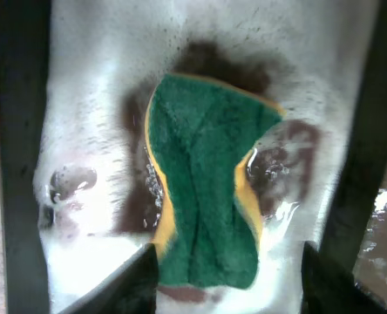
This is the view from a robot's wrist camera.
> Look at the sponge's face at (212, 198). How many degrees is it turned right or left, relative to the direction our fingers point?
Right by 2 deg
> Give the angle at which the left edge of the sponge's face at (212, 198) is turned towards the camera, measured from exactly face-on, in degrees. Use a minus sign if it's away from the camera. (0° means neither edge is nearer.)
-3
